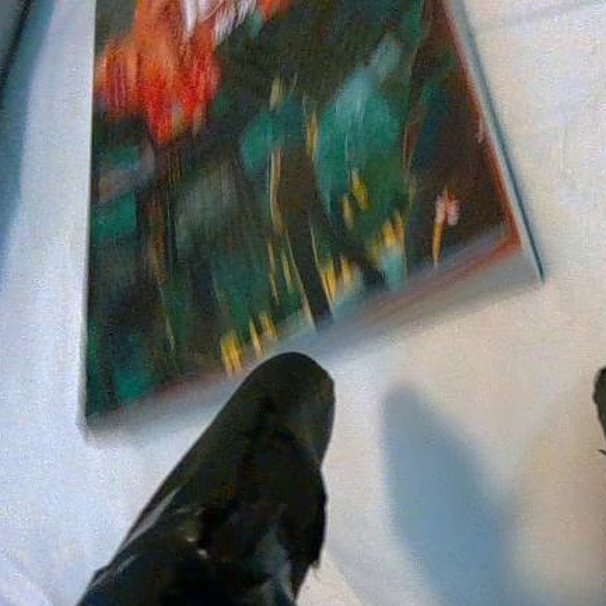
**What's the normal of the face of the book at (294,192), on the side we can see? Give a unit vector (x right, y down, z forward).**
[-0.69, -0.19, -0.70]

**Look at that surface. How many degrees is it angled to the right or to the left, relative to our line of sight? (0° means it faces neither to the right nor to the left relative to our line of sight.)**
47° left

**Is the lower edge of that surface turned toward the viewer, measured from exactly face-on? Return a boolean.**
true

